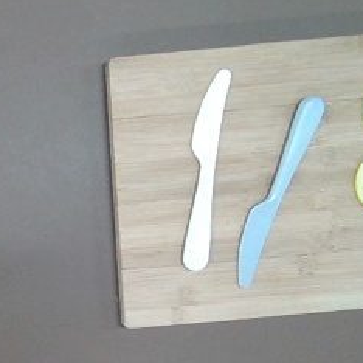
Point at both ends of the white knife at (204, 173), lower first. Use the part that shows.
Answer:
(195, 271) and (214, 69)
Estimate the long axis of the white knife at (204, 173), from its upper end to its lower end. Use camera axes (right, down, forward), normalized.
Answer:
[-0.06, 1.00, -0.05]
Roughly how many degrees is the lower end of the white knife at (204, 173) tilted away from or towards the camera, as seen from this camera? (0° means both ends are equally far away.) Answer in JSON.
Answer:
{"direction": "towards", "degrees": 3}
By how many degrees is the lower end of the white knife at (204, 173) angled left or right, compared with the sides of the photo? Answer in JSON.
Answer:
{"direction": "left", "degrees": 5}
